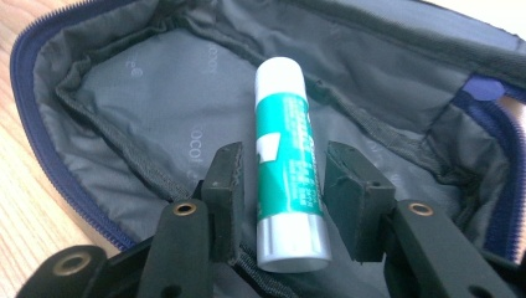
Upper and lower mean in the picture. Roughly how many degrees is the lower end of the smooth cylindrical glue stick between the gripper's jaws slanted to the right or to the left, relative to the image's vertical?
4° right

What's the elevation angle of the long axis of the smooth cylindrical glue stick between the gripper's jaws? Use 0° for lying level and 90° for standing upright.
1°

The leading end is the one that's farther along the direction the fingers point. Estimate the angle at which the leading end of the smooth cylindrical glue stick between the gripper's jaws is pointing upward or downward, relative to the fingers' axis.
40° up

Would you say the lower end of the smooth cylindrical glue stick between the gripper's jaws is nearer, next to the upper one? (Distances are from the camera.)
yes

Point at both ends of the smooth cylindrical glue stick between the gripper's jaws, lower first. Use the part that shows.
(293, 271) and (278, 57)

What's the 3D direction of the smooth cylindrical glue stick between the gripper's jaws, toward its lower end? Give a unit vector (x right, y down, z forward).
[0.02, 0.85, -0.53]

